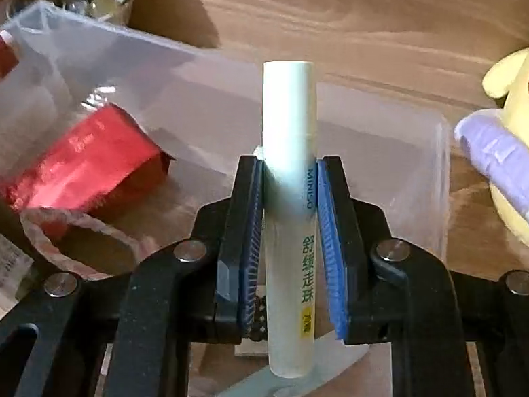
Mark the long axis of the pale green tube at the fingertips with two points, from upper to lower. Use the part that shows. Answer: (290, 61) and (288, 379)
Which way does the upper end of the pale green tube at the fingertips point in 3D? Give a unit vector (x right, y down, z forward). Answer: [0.00, -0.96, -0.28]
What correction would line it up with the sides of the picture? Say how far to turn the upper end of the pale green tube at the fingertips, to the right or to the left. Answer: 0°
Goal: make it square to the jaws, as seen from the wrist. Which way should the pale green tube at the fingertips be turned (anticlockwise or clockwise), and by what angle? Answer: 0°
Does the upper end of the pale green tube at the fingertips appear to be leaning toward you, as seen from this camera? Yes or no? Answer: Yes
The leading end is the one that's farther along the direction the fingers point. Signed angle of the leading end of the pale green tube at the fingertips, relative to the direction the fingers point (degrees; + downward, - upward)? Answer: -73
